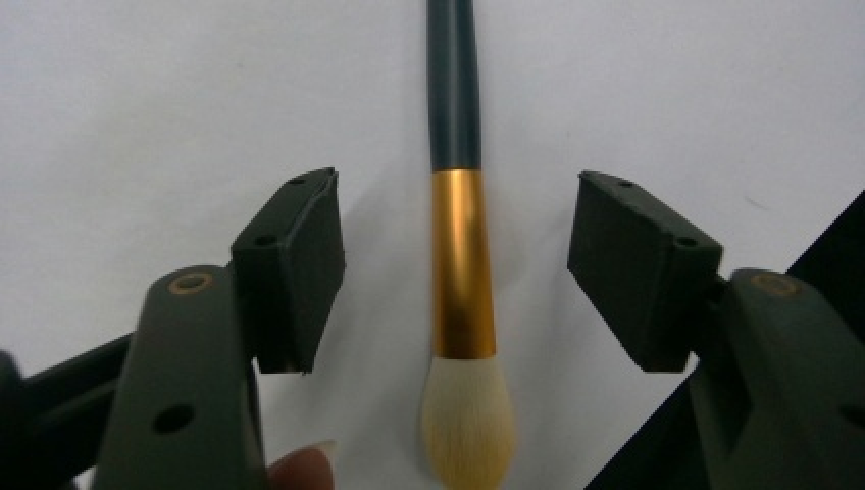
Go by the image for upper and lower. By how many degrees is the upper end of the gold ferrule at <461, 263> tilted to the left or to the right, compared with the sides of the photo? To the left by 3 degrees
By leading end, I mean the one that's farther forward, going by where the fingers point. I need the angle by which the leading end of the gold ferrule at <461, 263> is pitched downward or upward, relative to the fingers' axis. Upward by 73 degrees
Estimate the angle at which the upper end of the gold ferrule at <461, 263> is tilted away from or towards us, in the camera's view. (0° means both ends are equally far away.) Towards us by 3 degrees
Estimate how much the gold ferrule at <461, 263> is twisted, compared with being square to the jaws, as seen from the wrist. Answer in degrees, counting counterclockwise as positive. 3
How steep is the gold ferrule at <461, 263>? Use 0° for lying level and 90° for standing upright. 1 degree
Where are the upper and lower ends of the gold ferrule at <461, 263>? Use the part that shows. <456, 171> and <465, 357>
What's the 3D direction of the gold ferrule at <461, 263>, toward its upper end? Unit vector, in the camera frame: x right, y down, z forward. (-0.05, -1.00, -0.01)
